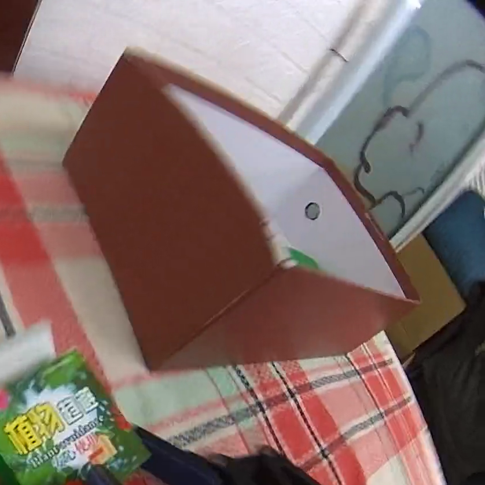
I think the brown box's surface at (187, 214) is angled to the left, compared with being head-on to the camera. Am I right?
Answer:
yes
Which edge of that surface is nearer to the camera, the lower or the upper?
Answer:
the lower edge
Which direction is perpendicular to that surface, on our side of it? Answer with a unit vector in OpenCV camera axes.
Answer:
[-0.61, -0.14, -0.78]
